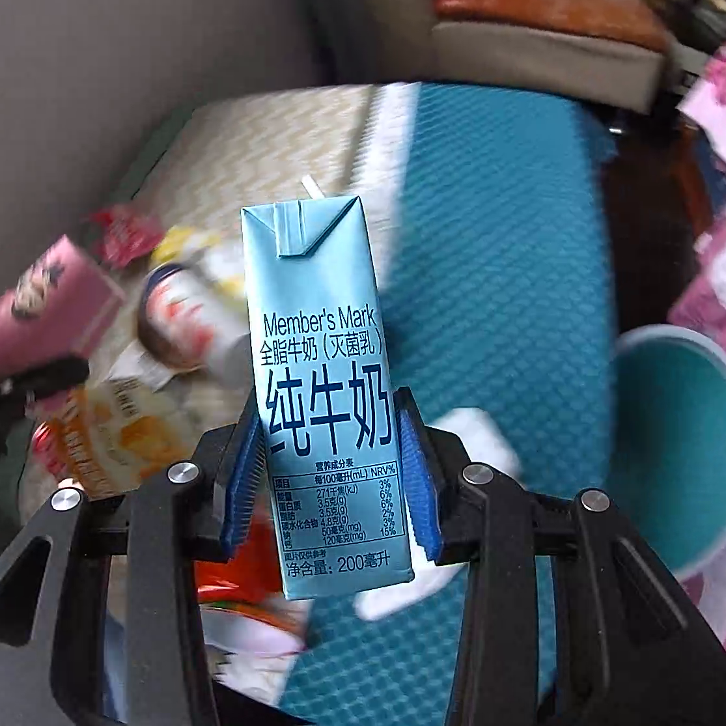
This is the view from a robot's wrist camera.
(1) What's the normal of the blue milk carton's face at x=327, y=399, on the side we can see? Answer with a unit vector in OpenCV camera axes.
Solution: [0.10, -0.07, -0.99]
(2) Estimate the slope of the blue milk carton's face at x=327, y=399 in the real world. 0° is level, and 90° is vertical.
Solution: 23°
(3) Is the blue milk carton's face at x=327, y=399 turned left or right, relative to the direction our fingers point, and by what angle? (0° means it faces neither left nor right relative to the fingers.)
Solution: right by 1°
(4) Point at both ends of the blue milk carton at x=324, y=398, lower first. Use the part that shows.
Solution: x=345, y=594 and x=305, y=199
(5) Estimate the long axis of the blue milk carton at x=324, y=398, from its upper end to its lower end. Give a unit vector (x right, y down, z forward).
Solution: [0.11, 0.99, -0.06]
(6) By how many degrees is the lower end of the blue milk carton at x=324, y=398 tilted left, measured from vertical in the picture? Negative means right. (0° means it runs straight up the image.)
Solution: -6
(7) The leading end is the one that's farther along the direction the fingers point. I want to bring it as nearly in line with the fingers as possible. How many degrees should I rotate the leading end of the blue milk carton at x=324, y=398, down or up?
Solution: turn it down by 62°
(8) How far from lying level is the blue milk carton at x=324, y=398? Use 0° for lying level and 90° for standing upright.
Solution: 18°
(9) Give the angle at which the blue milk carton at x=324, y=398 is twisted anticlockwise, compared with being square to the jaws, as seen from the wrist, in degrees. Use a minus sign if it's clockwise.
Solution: 7
